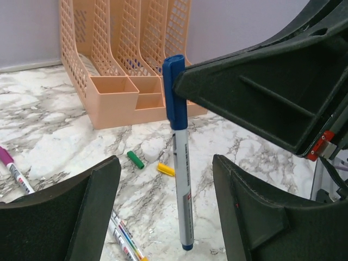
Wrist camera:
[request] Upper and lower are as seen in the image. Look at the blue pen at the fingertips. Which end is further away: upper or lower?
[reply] lower
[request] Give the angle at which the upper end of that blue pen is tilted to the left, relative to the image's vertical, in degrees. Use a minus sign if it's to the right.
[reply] 6
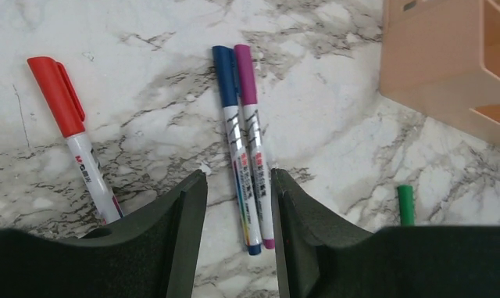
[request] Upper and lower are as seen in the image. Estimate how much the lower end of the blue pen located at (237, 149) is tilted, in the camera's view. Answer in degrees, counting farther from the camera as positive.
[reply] 1
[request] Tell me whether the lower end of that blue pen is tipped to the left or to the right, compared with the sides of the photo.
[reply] right
